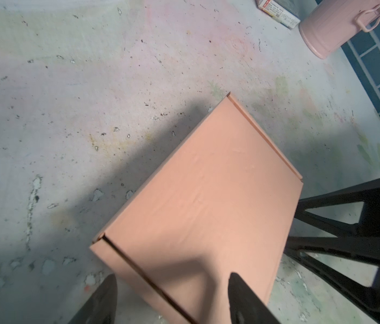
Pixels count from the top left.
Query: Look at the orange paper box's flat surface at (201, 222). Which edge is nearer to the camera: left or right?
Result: the left edge
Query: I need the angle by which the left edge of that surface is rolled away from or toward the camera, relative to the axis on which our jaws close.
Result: 25 deg toward the camera
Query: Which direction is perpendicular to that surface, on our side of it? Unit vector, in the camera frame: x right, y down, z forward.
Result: x=0.52, y=-0.36, z=-0.77
